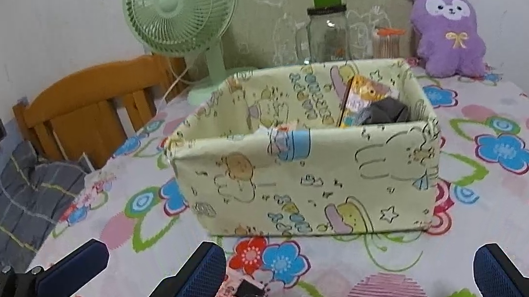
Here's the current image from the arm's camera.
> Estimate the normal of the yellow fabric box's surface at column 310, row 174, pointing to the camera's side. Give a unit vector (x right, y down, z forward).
[-0.21, 0.56, -0.80]
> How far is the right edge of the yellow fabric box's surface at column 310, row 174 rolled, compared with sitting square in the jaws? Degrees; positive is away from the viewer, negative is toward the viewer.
1
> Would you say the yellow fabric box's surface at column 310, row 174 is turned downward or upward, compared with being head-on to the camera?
Down.
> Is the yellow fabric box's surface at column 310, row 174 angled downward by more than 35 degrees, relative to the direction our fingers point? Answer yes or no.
No.
